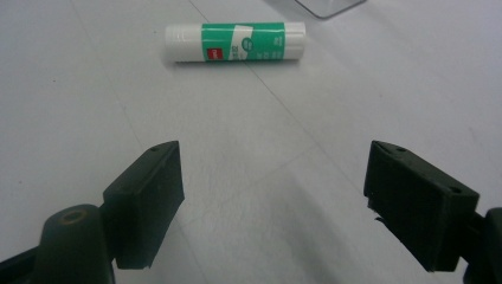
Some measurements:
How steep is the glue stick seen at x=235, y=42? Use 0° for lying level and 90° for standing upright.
0 deg

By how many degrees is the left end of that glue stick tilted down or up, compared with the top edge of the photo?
1 deg down

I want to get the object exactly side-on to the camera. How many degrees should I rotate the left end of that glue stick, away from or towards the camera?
turn it 4 deg towards the camera

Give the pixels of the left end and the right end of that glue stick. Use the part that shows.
x=165, y=43 and x=304, y=41

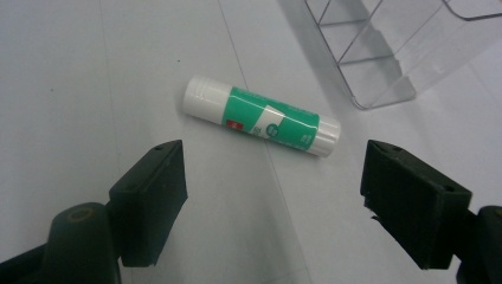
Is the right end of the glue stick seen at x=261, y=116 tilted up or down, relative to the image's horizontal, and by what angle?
18 deg down

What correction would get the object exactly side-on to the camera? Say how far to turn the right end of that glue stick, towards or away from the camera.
turn it 2 deg towards the camera

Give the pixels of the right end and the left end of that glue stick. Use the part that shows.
x=337, y=141 and x=185, y=92

